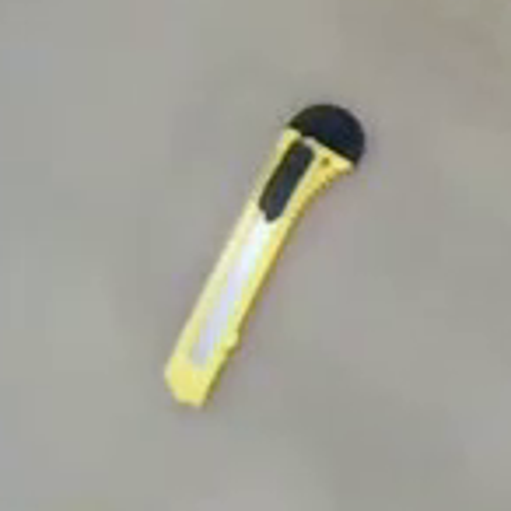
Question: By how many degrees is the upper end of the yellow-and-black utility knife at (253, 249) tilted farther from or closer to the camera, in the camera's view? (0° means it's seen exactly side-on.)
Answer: 0 deg.

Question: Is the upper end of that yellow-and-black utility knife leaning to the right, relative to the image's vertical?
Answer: Yes.

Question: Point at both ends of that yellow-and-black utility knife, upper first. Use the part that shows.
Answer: (337, 105) and (176, 398)

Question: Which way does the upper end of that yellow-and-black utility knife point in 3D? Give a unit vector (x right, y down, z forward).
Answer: [0.51, -0.86, 0.00]

